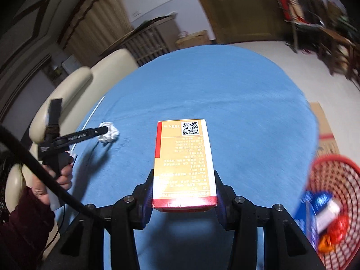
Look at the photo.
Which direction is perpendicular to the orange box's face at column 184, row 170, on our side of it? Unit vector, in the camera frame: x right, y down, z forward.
(-0.07, -0.57, -0.82)
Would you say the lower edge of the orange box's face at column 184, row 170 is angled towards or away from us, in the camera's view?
towards us
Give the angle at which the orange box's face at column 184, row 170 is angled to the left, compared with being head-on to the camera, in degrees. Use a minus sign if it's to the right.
3
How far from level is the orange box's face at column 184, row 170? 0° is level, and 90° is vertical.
21 degrees
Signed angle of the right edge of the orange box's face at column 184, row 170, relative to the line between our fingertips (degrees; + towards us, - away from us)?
3
